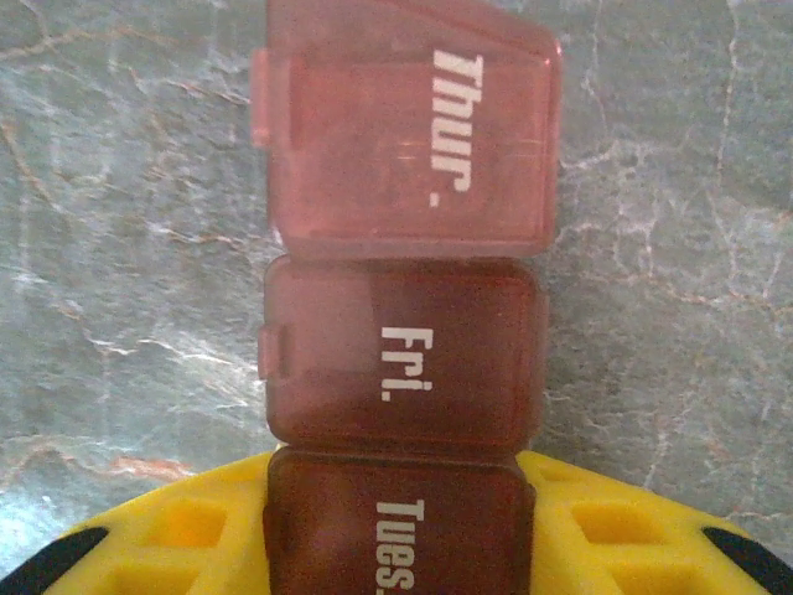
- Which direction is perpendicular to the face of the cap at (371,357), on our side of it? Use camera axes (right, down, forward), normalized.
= (-0.15, 0.14, -0.98)
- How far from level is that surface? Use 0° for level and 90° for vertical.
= 3 degrees
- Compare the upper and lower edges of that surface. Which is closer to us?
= The upper edge
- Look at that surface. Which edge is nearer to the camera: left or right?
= The right edge
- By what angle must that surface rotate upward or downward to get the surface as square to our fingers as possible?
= Turn it downward by 18 degrees
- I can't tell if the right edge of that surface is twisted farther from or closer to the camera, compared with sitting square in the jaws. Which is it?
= Closer to the camera
